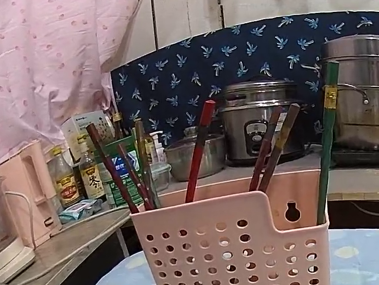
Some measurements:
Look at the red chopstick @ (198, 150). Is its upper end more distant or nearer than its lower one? nearer
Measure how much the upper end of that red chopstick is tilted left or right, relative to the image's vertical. 12° right
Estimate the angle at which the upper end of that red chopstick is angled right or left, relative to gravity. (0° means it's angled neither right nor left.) 22° right
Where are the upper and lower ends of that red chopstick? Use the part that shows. (210, 99) and (188, 202)
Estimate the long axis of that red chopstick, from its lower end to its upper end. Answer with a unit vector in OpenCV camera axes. [0.14, -0.94, -0.31]
